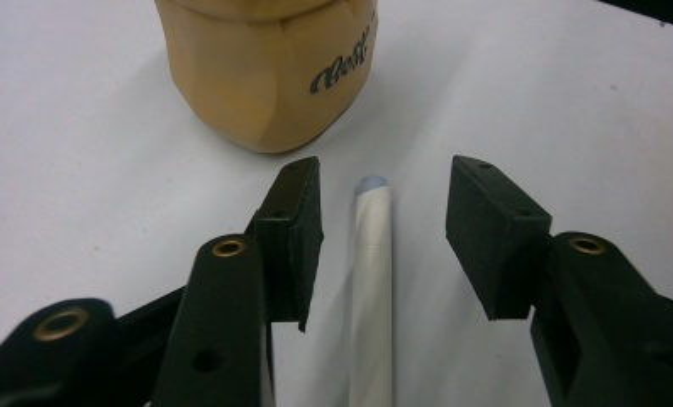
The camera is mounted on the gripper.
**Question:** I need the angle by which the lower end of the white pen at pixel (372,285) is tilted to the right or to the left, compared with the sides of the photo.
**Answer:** 1° to the left

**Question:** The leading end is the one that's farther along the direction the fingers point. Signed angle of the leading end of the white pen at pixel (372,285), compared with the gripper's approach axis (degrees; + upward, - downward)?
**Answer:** 48

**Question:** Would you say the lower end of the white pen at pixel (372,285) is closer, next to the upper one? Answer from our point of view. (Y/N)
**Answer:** Y

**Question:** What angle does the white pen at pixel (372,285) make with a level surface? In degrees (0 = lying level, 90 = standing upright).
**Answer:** 3°

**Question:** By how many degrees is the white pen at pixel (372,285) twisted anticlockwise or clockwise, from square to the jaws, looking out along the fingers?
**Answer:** 2° clockwise

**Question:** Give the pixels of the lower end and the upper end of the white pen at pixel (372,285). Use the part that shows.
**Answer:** (371,406) and (373,177)

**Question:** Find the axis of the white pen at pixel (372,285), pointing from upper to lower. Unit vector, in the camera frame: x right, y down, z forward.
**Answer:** [-0.05, 0.91, -0.41]

